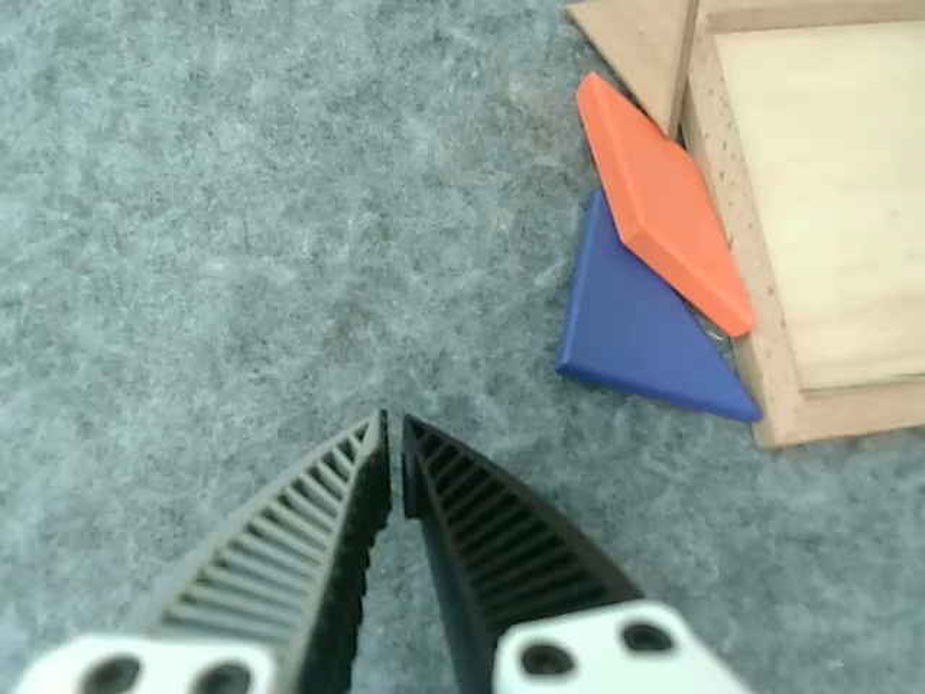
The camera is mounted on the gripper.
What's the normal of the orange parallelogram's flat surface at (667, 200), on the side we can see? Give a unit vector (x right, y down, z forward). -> (0.49, -0.39, -0.78)
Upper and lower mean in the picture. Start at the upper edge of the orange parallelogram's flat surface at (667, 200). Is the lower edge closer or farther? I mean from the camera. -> Closer.
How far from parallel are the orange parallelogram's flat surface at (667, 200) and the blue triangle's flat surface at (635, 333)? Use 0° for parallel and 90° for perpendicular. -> 22 degrees.
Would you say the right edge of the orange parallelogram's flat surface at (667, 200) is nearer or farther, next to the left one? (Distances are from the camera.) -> Farther.
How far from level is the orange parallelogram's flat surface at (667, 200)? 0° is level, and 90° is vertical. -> 28 degrees.
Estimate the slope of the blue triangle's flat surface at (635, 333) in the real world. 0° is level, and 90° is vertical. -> 7 degrees.
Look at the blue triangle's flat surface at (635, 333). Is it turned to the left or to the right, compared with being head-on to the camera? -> Right.
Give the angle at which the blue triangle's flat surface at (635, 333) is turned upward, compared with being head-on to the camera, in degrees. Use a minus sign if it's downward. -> 15
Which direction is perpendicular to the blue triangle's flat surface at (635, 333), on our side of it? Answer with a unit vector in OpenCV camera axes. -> (0.21, -0.21, -0.96)
